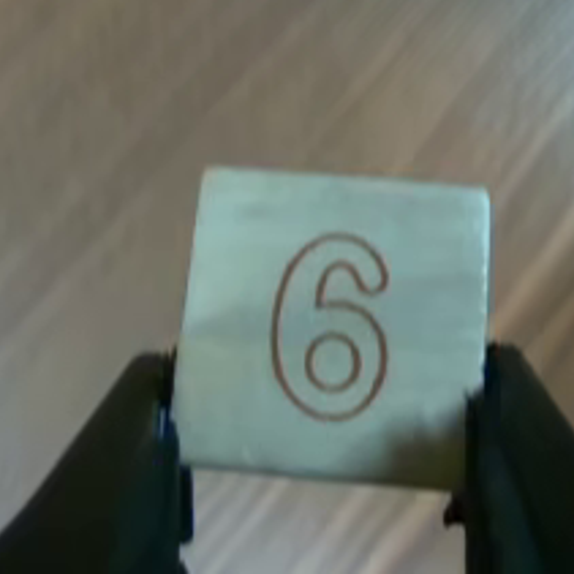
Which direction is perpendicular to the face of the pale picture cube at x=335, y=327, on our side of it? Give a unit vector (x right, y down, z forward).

x=0.05, y=0.03, z=-1.00

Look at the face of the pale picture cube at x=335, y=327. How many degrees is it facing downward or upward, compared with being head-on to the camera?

4° down

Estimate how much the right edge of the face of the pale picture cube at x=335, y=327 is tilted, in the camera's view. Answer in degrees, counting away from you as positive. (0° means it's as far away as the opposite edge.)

6

